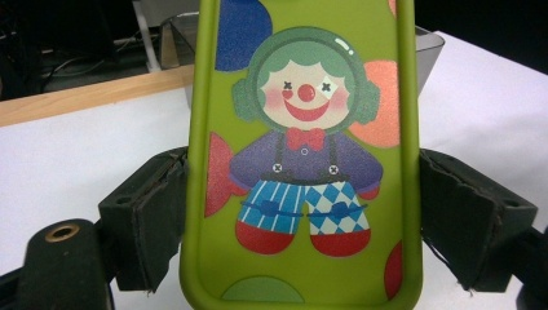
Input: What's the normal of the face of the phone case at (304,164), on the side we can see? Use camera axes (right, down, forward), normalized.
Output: (0.00, -0.10, -1.00)
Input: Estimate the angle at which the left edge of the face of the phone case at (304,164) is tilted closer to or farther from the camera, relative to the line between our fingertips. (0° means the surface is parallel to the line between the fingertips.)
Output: 0 degrees.
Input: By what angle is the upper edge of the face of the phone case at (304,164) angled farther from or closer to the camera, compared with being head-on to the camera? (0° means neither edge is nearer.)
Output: 4 degrees farther.
